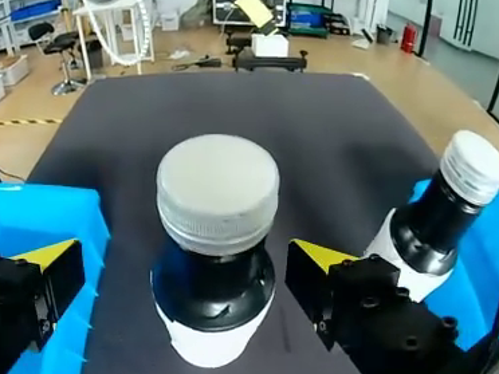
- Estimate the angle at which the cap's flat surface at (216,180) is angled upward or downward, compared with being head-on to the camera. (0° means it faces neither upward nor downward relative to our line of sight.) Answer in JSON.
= {"direction": "up", "degrees": 39}
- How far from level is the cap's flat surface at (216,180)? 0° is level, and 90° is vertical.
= 7°.
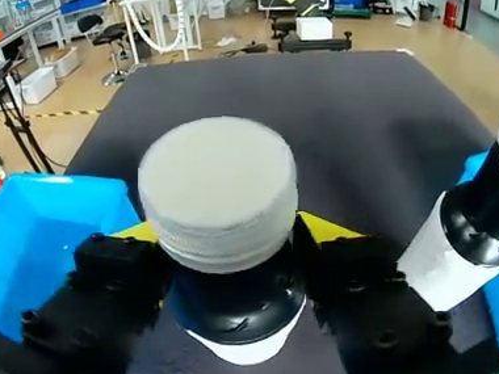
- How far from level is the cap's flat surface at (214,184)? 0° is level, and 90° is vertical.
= 18°.
